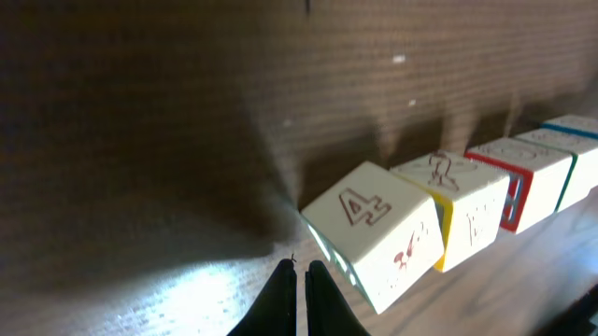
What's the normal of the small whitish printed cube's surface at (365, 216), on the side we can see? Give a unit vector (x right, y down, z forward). [-0.33, -0.74, -0.59]
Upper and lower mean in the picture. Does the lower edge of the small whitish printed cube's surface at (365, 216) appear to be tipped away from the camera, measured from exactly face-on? no
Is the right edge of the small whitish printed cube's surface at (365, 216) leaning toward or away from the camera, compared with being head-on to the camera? toward
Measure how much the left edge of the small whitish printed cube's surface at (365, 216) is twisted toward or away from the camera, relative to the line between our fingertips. 19° away
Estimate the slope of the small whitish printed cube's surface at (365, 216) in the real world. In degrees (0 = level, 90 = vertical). 86°
